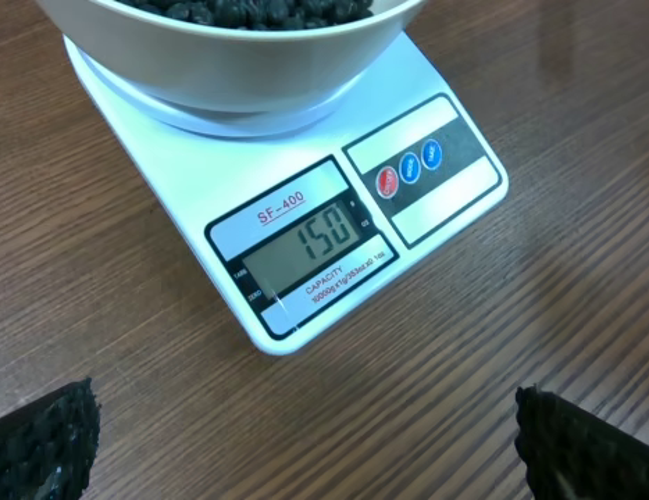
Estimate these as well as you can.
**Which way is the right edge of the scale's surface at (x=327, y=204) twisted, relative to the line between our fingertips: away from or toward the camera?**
away

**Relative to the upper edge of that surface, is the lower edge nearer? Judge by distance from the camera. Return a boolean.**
true

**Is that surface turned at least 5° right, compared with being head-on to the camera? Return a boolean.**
true

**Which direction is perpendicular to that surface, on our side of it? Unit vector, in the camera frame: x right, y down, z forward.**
[0.27, -0.21, -0.94]

